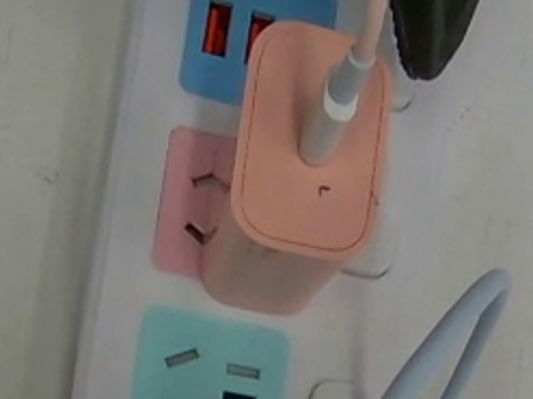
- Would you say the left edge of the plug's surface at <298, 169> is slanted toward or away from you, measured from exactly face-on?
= toward
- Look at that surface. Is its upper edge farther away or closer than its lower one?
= farther away
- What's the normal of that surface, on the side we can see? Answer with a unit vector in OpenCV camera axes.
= [0.19, -0.34, -0.92]
